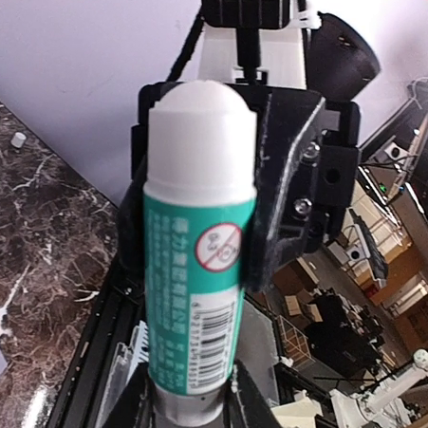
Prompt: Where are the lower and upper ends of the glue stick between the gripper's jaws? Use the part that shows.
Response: (189, 426) and (204, 80)

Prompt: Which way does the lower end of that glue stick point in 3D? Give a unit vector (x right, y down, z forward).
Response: (-0.05, 0.94, 0.34)

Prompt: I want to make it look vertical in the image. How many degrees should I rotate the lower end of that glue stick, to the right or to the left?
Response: Turn it 2° to the right

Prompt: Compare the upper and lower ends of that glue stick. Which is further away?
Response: The lower end

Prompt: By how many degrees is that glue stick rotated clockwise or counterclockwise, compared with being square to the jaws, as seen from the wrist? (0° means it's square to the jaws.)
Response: 2° clockwise

